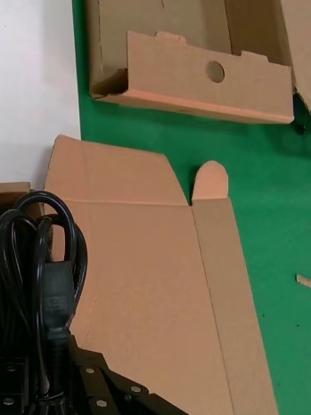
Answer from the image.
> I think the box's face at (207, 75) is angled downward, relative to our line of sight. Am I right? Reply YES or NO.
NO
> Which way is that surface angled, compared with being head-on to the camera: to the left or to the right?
Right
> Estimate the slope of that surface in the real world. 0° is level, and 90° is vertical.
6°
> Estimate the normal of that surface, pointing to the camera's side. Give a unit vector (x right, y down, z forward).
(0.60, -0.10, -0.79)
